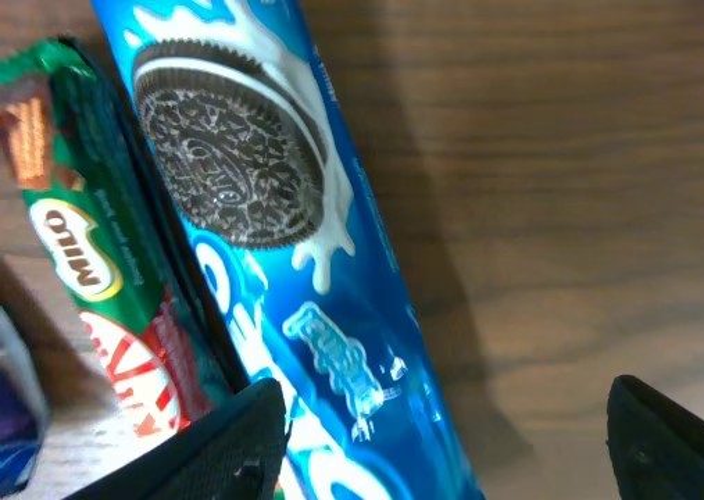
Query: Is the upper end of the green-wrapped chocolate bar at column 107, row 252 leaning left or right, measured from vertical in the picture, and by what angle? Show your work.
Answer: Ends: upper column 24, row 41; lower column 177, row 431
Result: Left by 21°.
